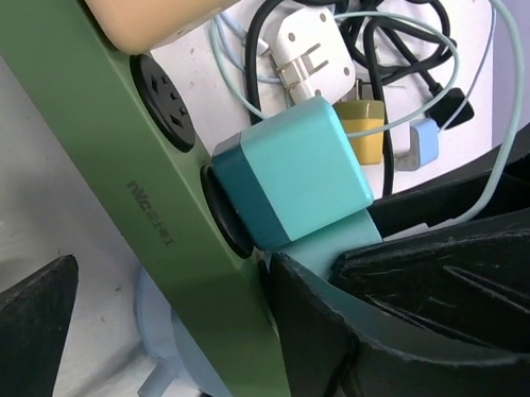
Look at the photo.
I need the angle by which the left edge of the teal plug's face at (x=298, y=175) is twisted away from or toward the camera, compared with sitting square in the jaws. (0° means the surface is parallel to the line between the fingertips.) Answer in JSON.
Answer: {"direction": "away", "degrees": 2}
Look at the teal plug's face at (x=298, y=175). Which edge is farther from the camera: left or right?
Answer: Right.
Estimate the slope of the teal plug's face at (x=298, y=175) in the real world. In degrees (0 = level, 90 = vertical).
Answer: 42 deg.
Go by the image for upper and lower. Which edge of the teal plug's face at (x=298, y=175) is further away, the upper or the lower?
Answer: Lower.
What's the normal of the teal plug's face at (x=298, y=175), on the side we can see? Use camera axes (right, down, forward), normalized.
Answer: (0.14, 0.26, -0.96)
